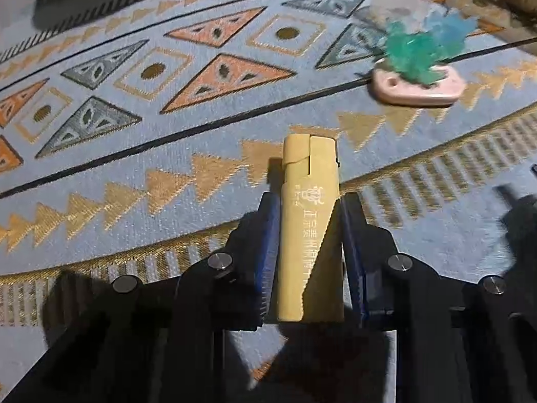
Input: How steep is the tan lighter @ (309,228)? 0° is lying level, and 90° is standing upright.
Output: 3 degrees
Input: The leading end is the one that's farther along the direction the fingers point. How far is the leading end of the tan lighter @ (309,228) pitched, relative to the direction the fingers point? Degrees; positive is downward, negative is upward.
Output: -39
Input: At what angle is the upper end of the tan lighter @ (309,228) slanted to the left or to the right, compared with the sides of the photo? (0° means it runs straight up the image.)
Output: 1 degree right
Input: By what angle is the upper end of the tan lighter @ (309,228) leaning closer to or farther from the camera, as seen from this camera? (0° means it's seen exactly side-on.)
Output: 18 degrees farther
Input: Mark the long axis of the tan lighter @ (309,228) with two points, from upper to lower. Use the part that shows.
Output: (310,134) and (307,322)
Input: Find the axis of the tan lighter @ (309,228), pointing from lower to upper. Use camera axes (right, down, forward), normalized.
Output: [0.07, -0.93, 0.35]
